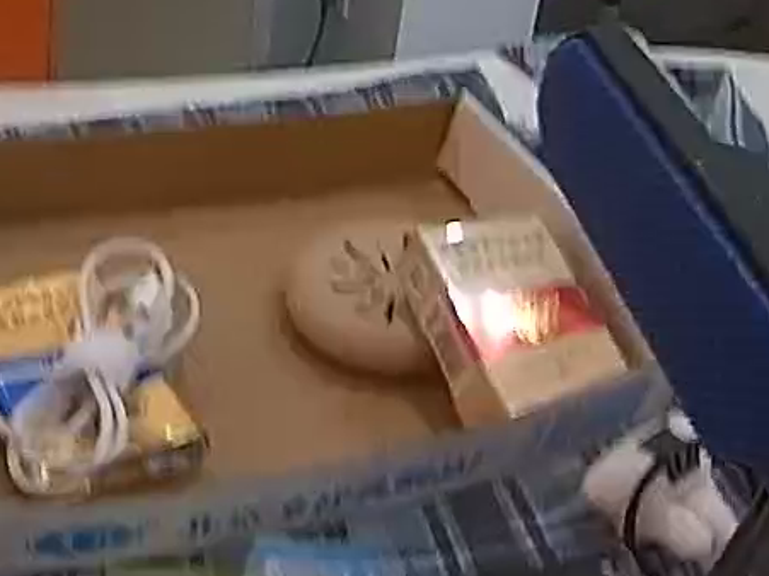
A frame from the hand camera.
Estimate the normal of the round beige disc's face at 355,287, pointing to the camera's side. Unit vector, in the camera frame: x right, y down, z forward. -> [0.22, -0.75, -0.62]
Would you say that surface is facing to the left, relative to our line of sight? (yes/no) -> no
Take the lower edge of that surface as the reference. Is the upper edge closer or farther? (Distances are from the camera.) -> farther
